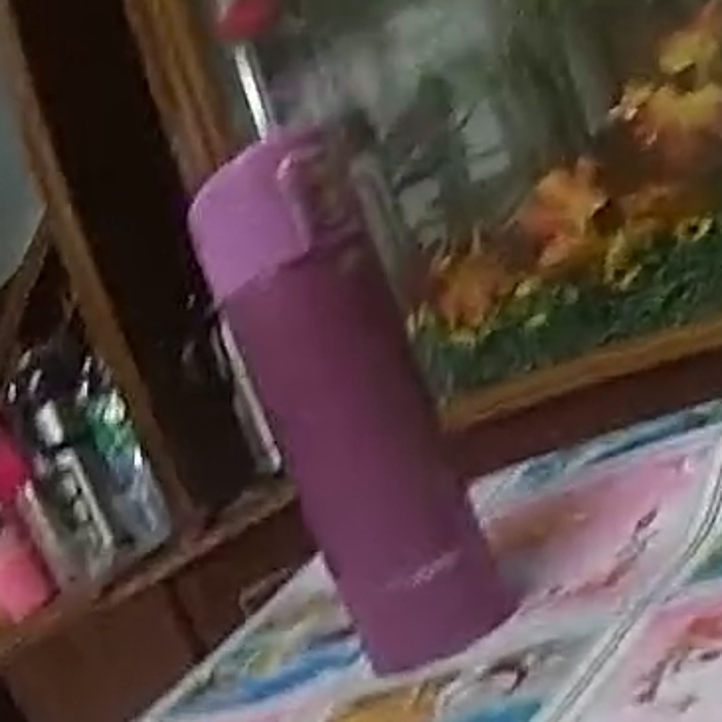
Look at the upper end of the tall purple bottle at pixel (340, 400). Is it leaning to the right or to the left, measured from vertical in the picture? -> left
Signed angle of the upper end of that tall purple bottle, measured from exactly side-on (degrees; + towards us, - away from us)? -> 5
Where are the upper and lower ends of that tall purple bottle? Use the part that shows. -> (237, 152) and (457, 652)
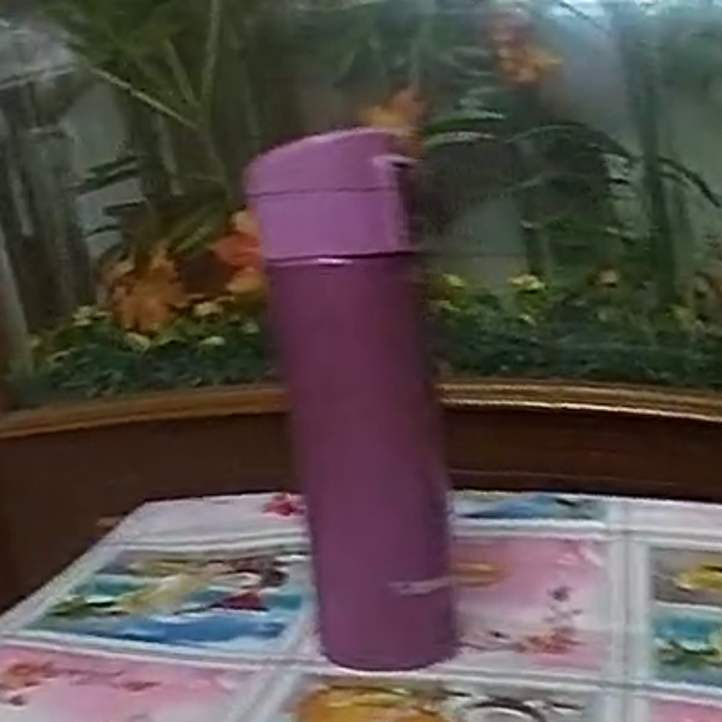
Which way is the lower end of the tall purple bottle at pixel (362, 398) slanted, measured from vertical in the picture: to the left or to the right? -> right
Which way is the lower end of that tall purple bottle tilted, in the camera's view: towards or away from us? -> away
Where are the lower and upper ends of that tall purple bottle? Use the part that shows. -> (403, 671) and (304, 133)
